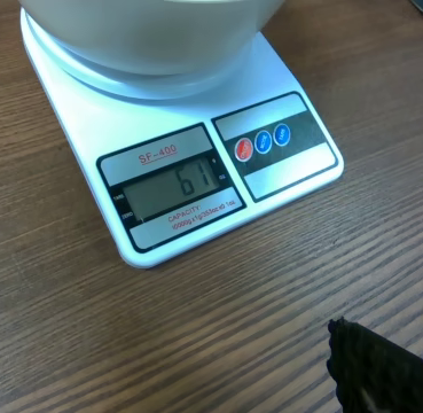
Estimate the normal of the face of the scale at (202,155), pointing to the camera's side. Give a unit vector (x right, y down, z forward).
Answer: [0.33, -0.29, -0.90]
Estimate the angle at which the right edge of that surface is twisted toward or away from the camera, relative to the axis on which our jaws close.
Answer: 12 degrees away
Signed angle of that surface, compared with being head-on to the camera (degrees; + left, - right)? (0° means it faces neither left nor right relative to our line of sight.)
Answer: -20
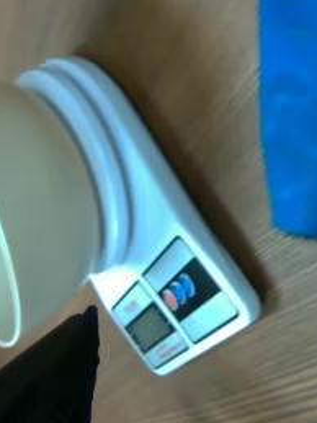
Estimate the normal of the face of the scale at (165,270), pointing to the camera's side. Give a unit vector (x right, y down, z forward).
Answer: [-0.73, 0.44, -0.52]
